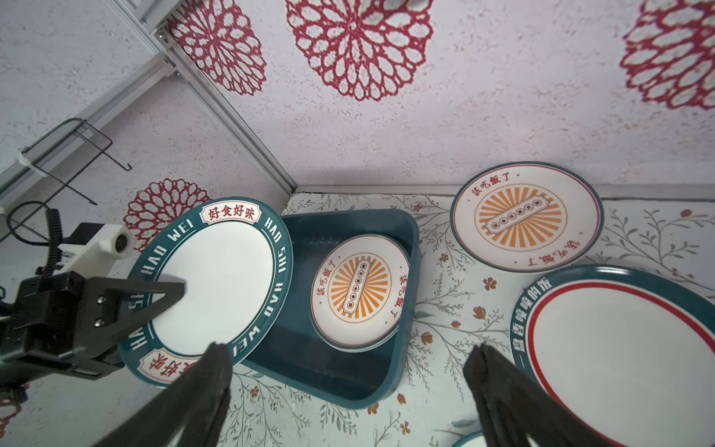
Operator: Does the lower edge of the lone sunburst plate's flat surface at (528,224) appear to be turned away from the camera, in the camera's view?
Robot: nope
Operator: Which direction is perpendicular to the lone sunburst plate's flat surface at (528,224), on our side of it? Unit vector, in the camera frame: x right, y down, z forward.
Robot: (-0.45, -0.56, -0.70)
